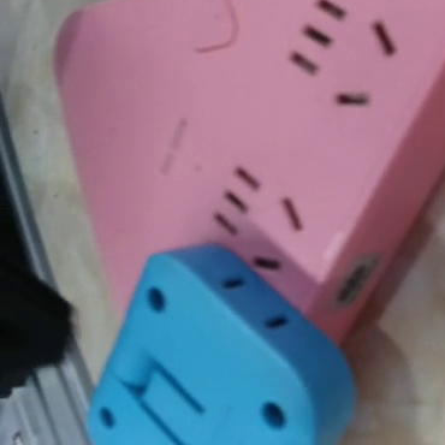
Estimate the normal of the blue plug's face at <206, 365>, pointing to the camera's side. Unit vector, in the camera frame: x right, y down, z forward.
(-0.66, 0.11, -0.74)
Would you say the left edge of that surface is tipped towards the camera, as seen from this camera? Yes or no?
no
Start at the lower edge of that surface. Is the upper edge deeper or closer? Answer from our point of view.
closer
